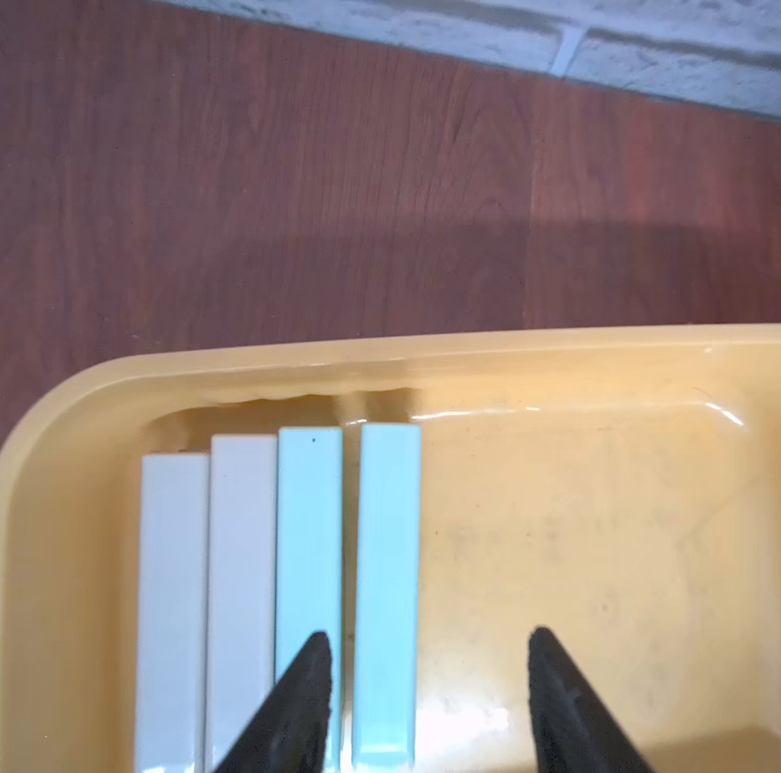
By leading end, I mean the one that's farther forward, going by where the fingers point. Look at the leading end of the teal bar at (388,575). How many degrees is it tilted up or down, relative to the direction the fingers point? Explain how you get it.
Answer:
Ends: upper (392,424); lower (383,768)
Axis, lower to upper (right, down, forward): x=0.03, y=-1.00, z=0.08
Fingers: x=0.10, y=-0.44, z=0.89
Result: 59 degrees up
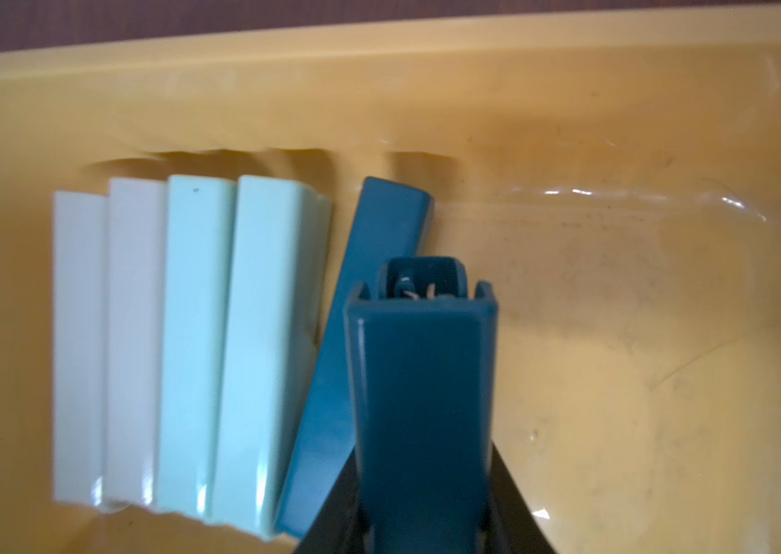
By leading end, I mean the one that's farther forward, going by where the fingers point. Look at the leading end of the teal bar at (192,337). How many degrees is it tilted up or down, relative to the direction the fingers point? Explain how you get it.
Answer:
Ends: upper (201,175); lower (181,526)
Axis, lower to upper (right, down, forward): x=0.09, y=-0.99, z=-0.07
Fingers: x=0.12, y=-0.46, z=0.88
Result: 66 degrees up
